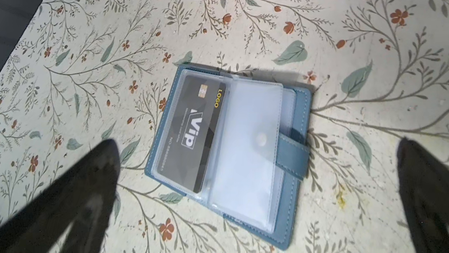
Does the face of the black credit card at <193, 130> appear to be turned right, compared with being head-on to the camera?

No.

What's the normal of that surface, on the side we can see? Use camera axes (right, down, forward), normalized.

(-0.57, -0.09, -0.82)

